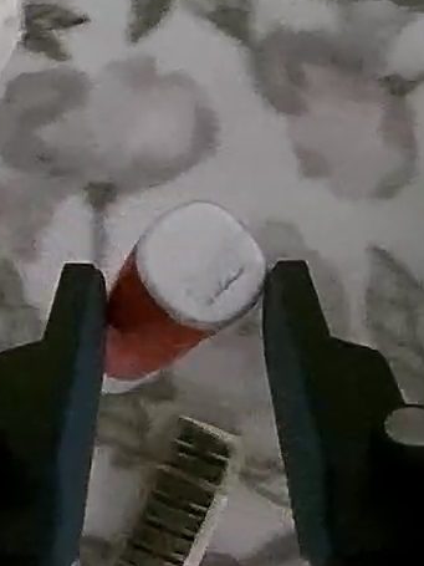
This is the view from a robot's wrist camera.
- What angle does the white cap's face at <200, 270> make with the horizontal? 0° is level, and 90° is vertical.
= 9°.
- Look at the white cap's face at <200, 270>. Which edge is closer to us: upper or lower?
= The lower edge.
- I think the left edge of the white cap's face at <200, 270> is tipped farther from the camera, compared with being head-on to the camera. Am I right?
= No.
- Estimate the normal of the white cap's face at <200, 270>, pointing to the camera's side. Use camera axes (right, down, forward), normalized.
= x=0.19, y=-0.30, z=-0.93
